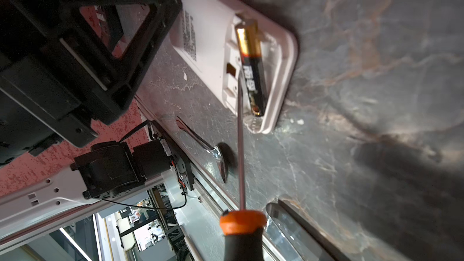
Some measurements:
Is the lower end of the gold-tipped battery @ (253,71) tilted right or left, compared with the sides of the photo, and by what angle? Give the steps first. Ends: lower (260,116); upper (245,19)
Result: right by 9°
